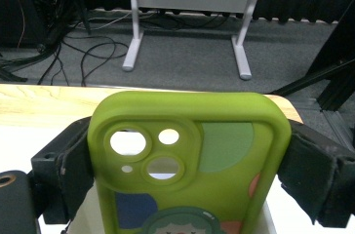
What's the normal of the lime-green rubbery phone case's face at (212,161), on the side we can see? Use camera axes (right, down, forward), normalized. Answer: [0.10, 0.40, -0.91]
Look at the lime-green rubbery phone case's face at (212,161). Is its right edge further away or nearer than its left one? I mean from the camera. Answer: Further away
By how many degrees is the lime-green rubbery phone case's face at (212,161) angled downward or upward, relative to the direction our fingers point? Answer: 6 degrees down
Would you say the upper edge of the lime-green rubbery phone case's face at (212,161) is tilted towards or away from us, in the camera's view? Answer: Towards
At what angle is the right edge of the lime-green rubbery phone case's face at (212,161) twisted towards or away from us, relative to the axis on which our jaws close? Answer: 2 degrees away
